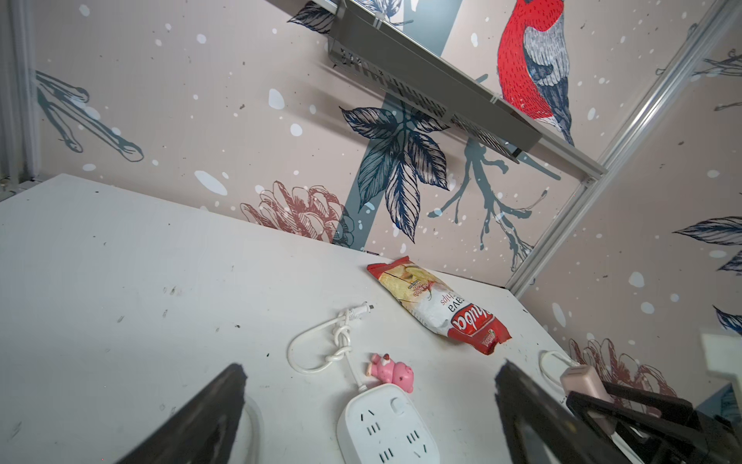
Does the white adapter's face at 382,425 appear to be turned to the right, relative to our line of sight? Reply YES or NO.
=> YES
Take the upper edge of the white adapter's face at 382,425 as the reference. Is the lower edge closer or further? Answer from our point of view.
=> closer
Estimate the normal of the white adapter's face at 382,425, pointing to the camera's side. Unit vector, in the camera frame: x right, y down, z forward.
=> (0.40, -0.83, -0.38)
